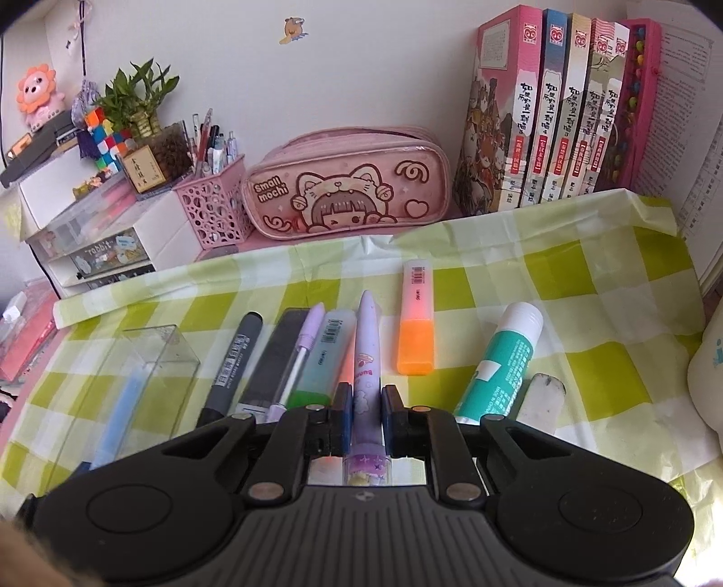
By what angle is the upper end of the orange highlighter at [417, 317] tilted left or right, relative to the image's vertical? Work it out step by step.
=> Ends: upper [417, 259]; lower [416, 375]
Result: 1 deg right
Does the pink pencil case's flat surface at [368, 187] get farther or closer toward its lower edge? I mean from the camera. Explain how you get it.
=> Normal (right, down, forward): (0.00, 0.60, -0.80)
Result: farther
